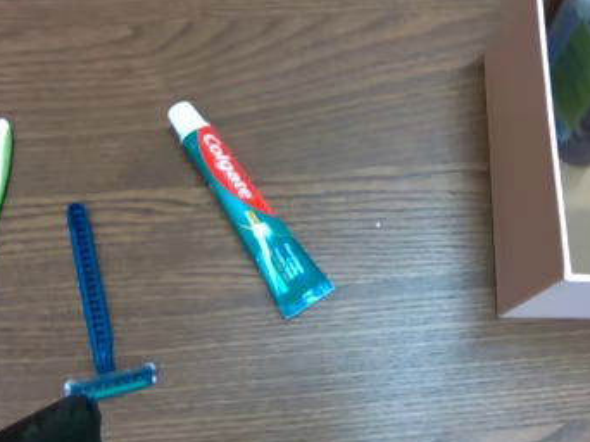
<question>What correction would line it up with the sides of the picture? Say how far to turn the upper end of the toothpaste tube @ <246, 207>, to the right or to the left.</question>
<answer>Turn it 34° to the right</answer>
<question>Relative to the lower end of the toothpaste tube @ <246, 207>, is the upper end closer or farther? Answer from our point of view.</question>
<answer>Farther</answer>
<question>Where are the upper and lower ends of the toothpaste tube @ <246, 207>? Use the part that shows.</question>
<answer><177, 104> and <311, 305></answer>
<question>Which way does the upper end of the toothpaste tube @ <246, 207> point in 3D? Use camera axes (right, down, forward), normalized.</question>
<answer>(-0.54, -0.80, 0.25)</answer>
